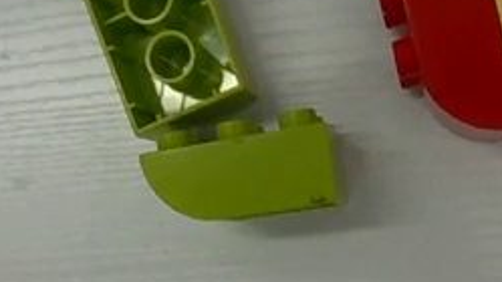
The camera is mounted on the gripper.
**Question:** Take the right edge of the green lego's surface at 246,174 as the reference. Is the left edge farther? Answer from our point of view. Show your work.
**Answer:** Normal (right, down, forward): [-0.21, -0.09, -0.97]
Result: yes

